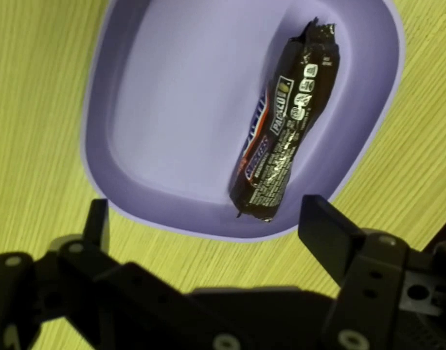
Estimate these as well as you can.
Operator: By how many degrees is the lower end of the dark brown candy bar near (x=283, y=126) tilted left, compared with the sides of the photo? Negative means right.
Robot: 24
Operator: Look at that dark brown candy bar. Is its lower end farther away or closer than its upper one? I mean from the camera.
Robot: Farther away
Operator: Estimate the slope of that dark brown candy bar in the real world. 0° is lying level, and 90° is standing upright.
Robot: 2 degrees
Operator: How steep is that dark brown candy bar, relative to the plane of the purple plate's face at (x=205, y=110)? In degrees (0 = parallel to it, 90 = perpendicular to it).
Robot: 2 degrees
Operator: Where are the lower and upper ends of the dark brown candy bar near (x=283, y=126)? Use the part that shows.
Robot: (x=243, y=216) and (x=329, y=21)
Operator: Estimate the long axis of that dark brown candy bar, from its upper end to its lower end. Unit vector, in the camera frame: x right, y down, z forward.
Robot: x=-0.32, y=0.85, z=0.41
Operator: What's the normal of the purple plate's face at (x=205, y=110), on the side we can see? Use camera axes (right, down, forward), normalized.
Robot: x=0.22, y=0.46, z=-0.86
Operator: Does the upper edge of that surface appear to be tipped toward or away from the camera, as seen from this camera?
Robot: Toward
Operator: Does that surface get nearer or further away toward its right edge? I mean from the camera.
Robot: Further away
